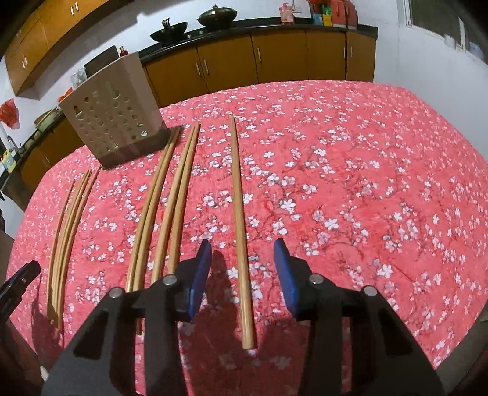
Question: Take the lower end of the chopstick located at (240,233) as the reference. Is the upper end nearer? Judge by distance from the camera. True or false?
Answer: False.

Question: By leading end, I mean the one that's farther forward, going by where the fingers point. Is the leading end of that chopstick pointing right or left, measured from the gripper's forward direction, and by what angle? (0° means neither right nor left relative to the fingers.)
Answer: Left by 5°.

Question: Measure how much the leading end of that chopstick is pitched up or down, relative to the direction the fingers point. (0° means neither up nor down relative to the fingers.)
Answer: Up by 36°.

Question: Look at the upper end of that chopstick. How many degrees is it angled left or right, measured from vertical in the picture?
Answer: Left by 4°.

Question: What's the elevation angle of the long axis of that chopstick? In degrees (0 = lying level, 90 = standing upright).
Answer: 0°.

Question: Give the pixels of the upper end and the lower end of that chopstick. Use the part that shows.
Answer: (232,115) and (249,349)

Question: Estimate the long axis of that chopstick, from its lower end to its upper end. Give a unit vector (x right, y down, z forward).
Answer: x=-0.07, y=-0.78, z=0.63

